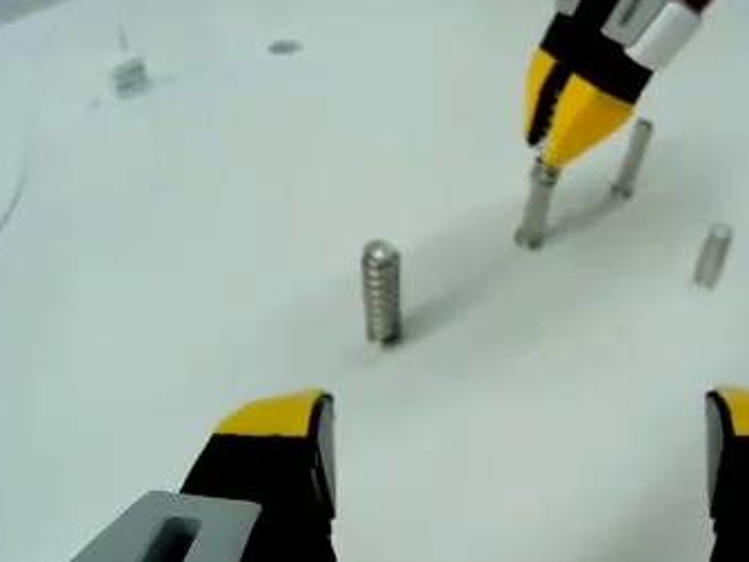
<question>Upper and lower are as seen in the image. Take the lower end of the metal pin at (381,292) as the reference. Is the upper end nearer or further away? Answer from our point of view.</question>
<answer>Nearer</answer>
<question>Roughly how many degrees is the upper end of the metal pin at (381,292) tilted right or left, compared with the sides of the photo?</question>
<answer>Left by 3 deg</answer>
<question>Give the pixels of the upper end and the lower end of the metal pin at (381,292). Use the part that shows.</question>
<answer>(380,240) and (384,343)</answer>
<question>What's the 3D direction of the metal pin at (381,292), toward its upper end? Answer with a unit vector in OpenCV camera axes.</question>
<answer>[-0.03, -0.67, -0.74]</answer>
